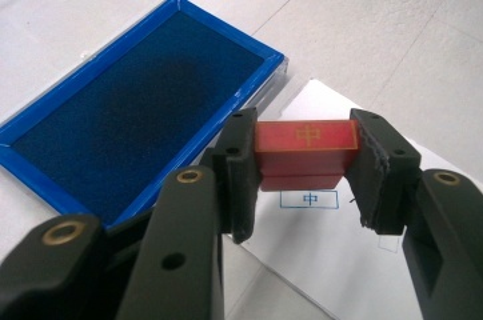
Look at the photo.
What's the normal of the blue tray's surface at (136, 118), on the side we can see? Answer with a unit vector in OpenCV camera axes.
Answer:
x=-0.06, y=-0.41, z=-0.91
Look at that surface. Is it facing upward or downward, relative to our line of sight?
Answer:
upward
